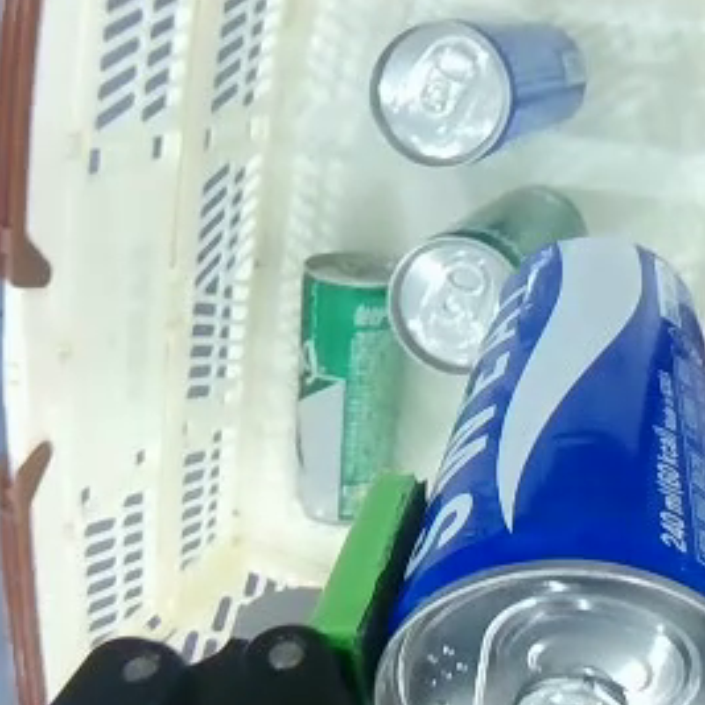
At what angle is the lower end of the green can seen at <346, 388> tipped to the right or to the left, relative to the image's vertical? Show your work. Ends: lower <336, 522>; upper <357, 254>
Result: left by 4 degrees
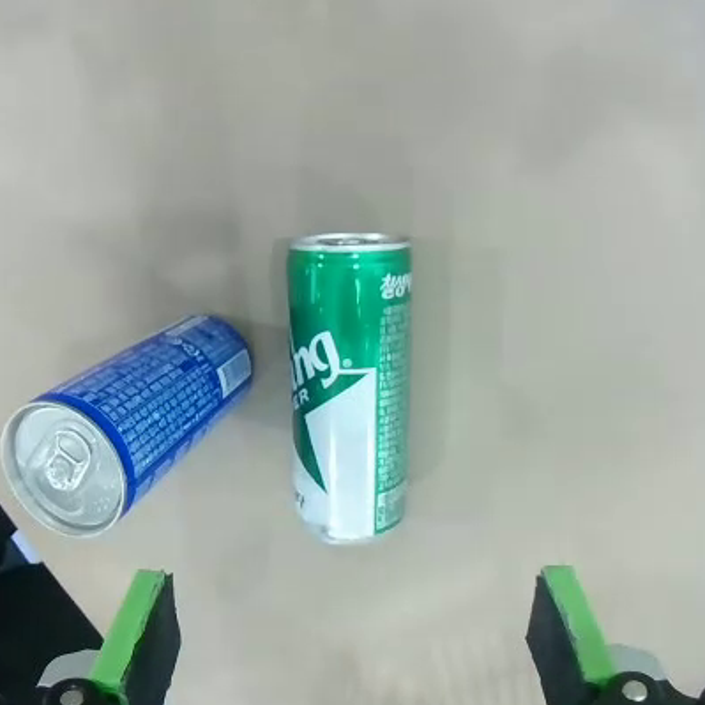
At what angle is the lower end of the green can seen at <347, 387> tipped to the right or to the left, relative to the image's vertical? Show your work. Ends: lower <340, 541>; upper <353, 234>
Result: left by 2 degrees
